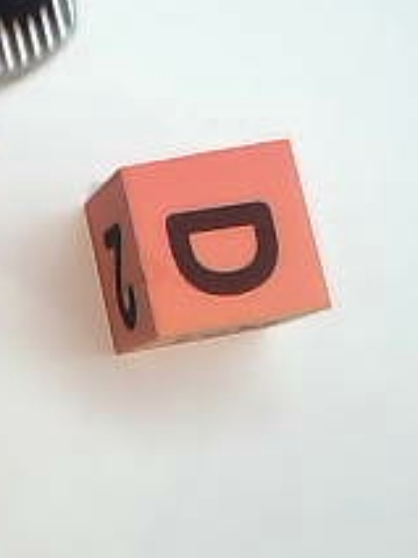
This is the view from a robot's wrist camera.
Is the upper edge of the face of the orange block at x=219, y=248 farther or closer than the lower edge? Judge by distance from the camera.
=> farther
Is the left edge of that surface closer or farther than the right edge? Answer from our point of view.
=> closer
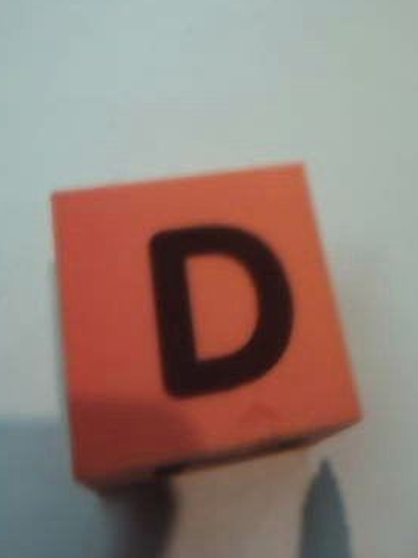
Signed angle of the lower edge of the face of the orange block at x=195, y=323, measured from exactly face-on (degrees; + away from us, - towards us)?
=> -13
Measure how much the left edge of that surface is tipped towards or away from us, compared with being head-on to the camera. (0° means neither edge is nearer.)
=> towards by 2 degrees
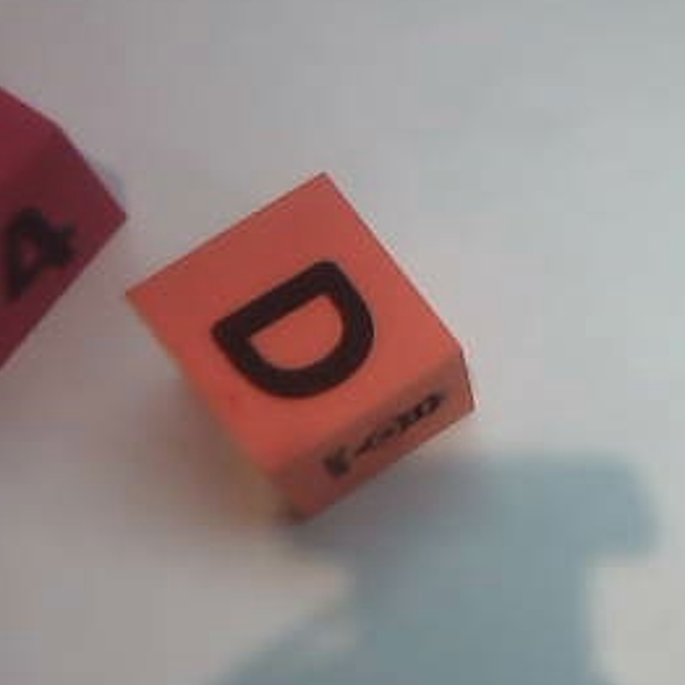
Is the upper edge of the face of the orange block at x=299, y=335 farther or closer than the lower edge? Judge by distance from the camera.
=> farther
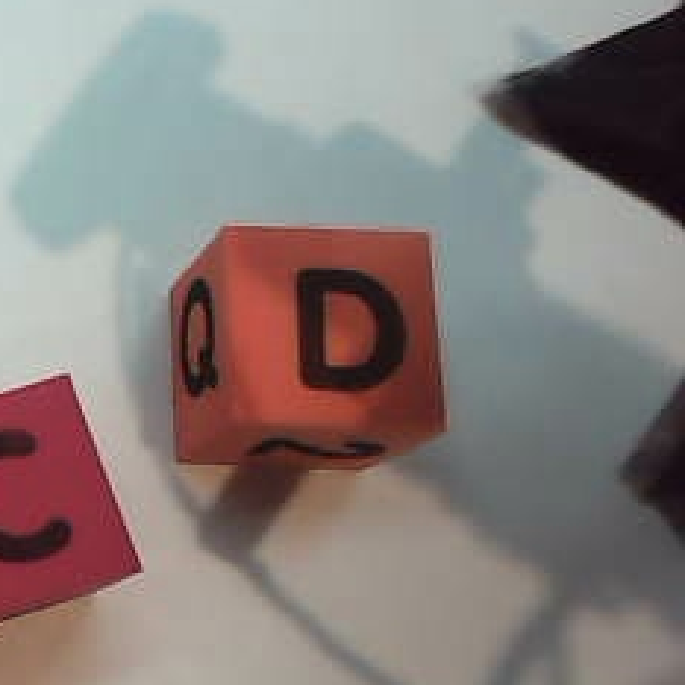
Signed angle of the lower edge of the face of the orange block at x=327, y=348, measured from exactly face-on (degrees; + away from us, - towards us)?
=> -16
